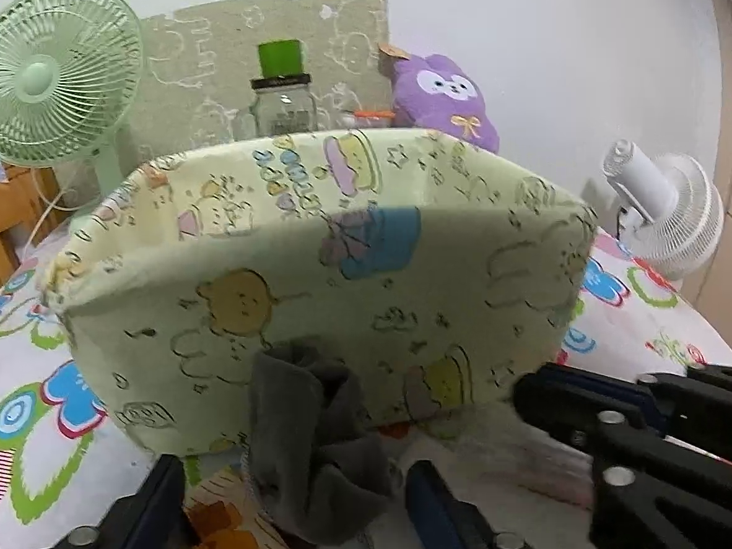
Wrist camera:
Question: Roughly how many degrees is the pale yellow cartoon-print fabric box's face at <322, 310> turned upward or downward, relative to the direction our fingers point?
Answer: 28° down

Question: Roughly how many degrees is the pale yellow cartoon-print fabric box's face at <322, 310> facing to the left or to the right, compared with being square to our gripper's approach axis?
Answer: 9° right

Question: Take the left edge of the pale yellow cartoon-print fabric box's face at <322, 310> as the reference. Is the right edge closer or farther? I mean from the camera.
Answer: farther

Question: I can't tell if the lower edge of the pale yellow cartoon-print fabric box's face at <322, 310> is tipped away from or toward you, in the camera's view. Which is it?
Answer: away

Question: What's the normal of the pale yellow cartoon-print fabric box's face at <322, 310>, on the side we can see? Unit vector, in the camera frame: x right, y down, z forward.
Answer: x=0.29, y=0.50, z=-0.82

